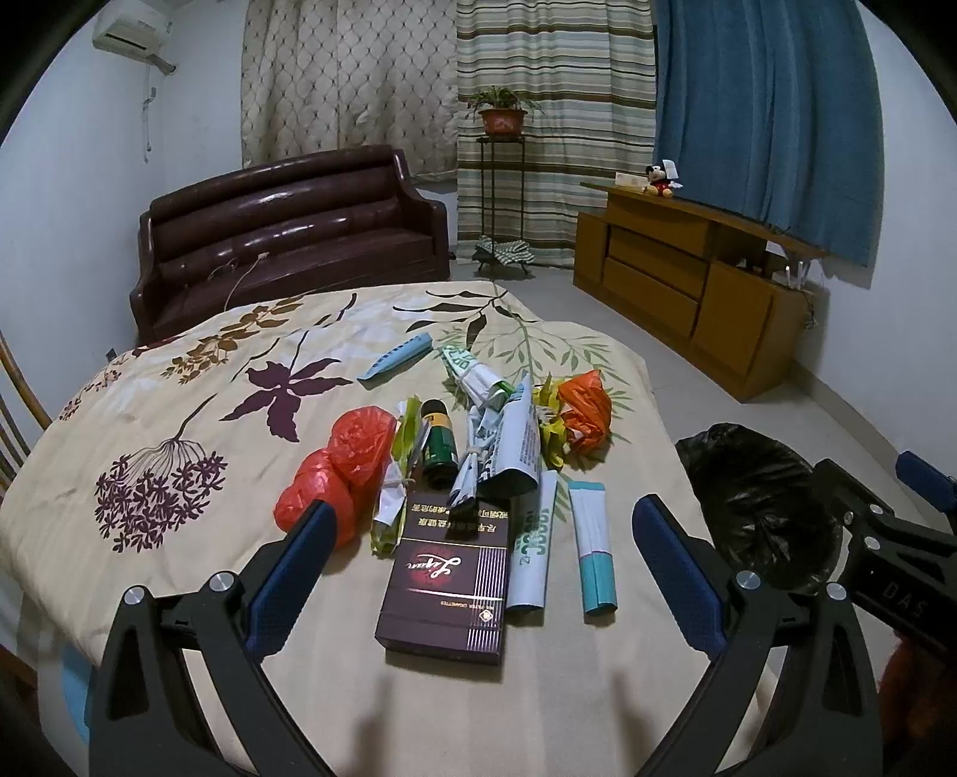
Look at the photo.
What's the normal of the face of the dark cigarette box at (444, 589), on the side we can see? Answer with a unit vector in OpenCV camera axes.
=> (-0.02, -0.82, -0.58)
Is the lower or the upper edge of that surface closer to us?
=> The lower edge.
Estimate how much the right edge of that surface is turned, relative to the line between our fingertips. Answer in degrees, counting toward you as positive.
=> 1
